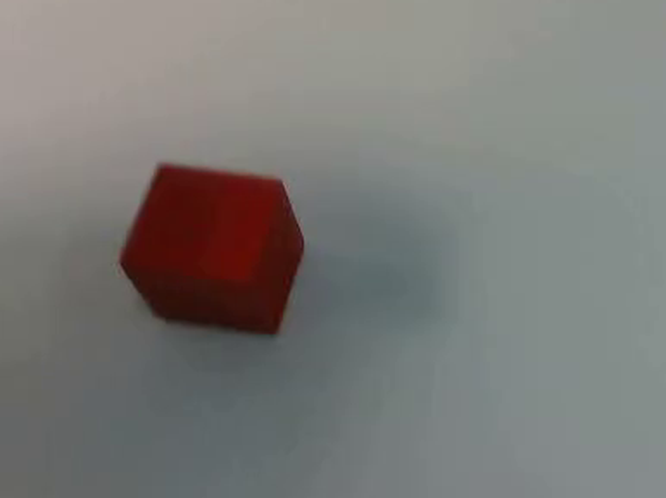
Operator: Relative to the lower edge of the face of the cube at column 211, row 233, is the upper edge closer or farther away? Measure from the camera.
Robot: Farther away.
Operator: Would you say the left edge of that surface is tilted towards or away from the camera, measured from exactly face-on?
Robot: Away.
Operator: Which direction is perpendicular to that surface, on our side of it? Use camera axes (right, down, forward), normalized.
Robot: x=-0.15, y=-0.52, z=-0.84
